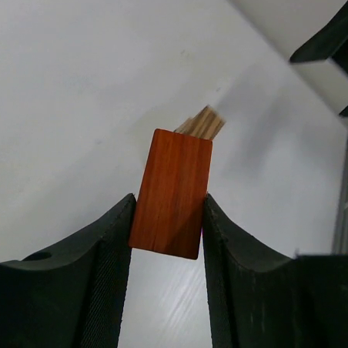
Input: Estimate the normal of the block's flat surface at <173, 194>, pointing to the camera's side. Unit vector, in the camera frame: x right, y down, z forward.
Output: x=0.09, y=-0.38, z=-0.92
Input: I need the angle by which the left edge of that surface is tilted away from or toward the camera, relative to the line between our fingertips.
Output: 6 deg toward
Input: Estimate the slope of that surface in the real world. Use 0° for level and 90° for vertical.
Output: 26 deg
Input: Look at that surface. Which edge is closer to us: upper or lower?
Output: Lower
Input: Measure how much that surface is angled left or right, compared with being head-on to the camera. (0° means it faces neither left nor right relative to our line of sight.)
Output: 6 deg right
